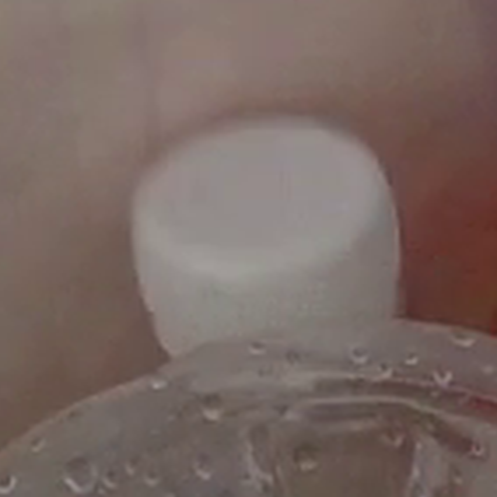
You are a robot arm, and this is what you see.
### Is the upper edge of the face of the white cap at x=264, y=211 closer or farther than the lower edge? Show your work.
Normal (right, down, forward): [-0.01, -0.51, -0.86]
Result: farther

